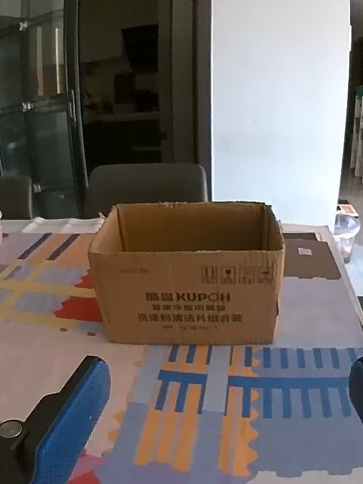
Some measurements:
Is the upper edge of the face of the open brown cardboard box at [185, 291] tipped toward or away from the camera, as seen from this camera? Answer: toward
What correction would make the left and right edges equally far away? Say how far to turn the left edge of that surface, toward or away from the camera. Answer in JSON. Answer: {"turn": "toward", "degrees": 6}
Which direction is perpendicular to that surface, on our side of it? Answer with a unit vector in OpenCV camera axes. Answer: [-0.10, 0.49, -0.86]
